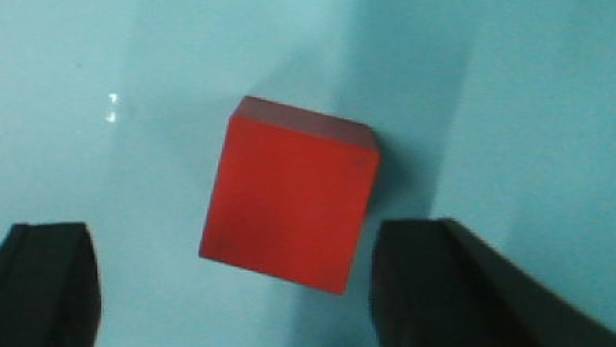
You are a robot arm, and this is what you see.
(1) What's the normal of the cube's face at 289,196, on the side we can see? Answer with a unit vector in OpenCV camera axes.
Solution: x=0.03, y=0.22, z=-0.98
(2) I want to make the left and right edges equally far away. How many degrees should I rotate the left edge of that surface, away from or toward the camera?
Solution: 0°
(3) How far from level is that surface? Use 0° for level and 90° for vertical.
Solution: 1°
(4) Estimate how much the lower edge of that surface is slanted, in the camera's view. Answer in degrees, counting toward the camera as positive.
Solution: -14
